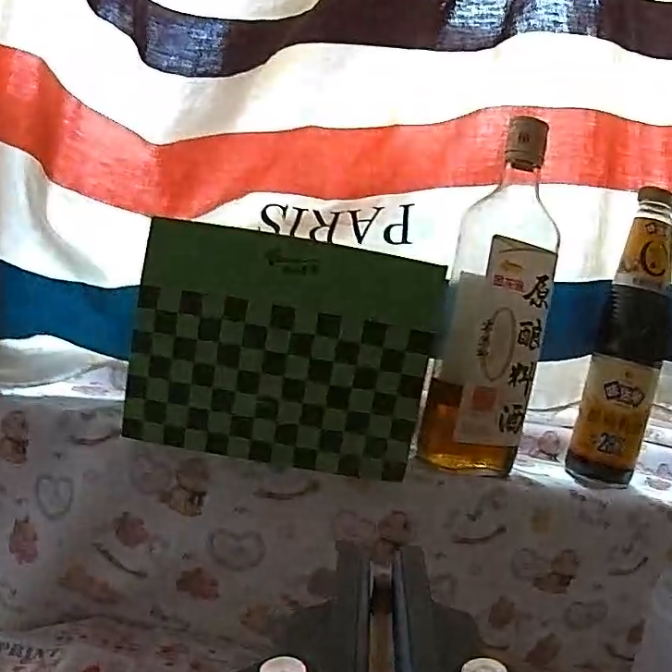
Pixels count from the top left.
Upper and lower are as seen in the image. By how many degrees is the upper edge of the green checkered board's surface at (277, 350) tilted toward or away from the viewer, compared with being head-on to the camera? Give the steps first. Normal (right, down, forward): (0.04, 0.09, -0.99)
Result: 7° toward
